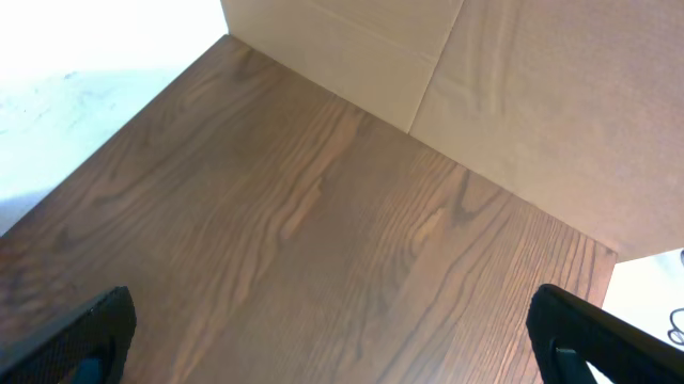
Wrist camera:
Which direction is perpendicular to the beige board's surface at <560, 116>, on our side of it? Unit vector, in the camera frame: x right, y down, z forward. [-0.54, 0.77, -0.35]
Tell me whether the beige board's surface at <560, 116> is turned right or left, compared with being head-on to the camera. Left.
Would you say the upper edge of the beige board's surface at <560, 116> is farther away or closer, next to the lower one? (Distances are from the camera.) Closer.
